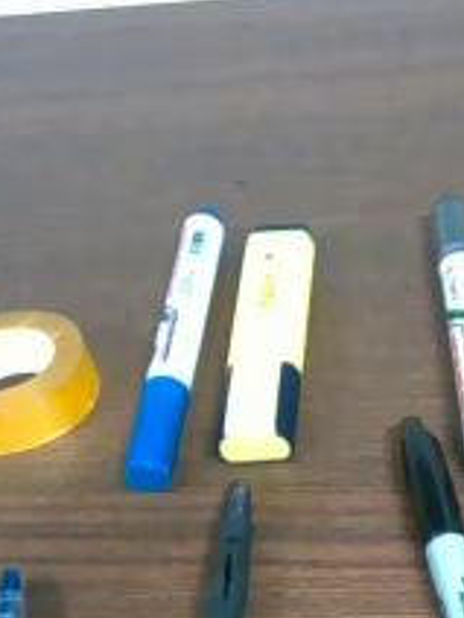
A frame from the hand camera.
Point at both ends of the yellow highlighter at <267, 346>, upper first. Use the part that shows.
<278, 223> and <256, 464>
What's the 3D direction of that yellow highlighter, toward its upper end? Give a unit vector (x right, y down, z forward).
[0.09, -0.61, 0.79]
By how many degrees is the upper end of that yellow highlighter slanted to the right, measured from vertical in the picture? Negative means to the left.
5
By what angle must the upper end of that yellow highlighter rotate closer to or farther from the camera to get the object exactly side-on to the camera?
Turn it 51 degrees closer to the camera
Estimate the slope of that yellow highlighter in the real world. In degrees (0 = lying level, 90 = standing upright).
0 degrees
